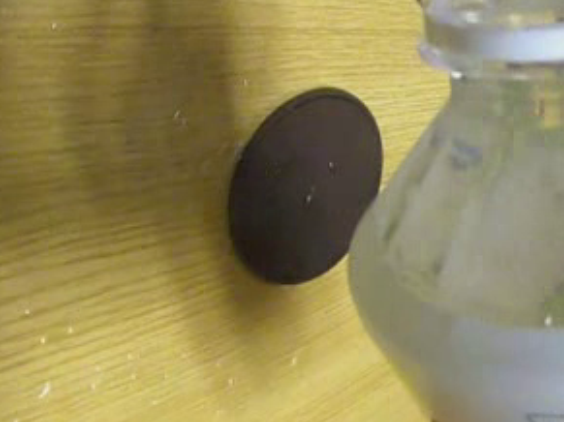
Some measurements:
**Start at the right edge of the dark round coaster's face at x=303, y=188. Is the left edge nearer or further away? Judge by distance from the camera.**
nearer

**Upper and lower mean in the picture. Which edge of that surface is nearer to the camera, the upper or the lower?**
upper

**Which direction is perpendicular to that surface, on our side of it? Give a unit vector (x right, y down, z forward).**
[0.68, 0.38, -0.62]

